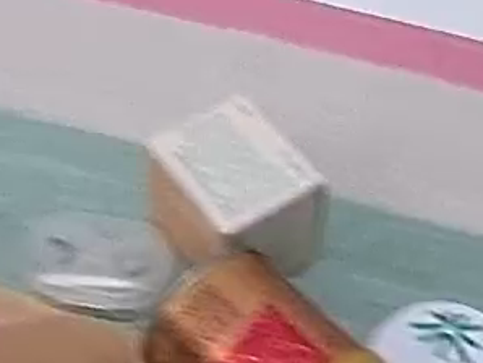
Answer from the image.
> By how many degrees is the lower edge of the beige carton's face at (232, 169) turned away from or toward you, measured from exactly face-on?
toward by 39°
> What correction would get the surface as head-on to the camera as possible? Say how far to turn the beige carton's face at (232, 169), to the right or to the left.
0°
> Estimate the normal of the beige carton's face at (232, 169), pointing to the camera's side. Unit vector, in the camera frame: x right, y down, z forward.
[0.00, -0.62, -0.79]
